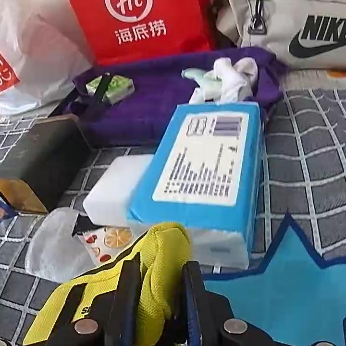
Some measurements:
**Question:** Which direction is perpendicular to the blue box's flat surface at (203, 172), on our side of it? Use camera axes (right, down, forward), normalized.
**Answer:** x=-0.23, y=-0.70, z=-0.68

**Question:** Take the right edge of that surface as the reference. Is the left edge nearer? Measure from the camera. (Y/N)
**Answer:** N

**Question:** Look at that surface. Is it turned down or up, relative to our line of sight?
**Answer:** up

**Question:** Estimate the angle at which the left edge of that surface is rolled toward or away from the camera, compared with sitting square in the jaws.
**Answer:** 15° away

